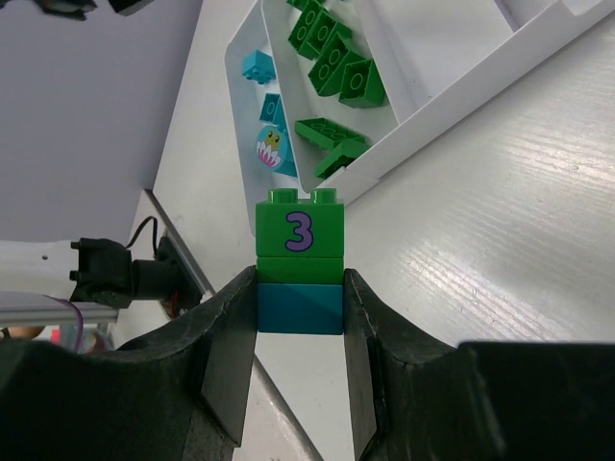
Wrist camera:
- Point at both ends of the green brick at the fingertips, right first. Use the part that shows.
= [343, 272] and [256, 269]
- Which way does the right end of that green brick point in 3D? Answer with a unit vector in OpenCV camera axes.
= [1.00, 0.03, -0.06]
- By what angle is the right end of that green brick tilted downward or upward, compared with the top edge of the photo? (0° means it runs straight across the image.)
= 2 degrees downward
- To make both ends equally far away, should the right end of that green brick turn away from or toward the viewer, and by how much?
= turn it 4 degrees away from the viewer
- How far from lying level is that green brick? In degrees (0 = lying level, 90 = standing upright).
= 48 degrees
